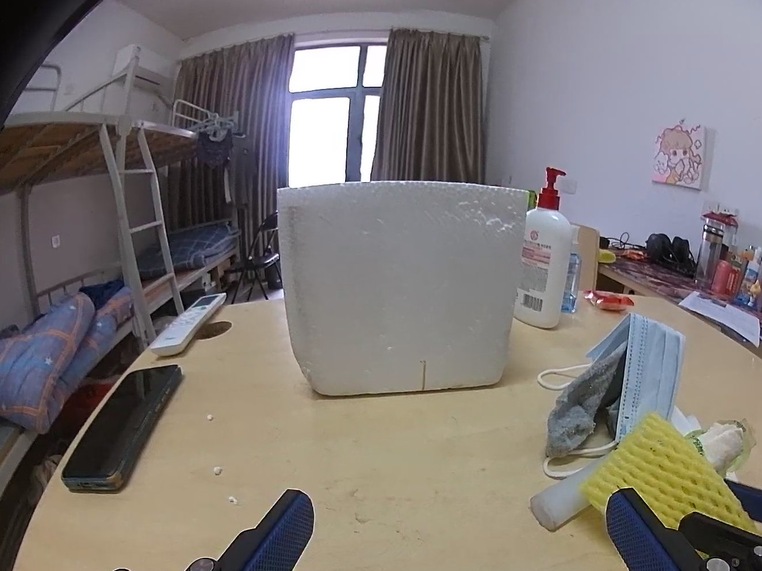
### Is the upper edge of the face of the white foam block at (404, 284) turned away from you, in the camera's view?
No

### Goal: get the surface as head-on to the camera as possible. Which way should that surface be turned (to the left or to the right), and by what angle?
Turn it 6° left

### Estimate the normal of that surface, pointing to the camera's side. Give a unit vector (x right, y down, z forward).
(0.04, 0.27, -0.96)

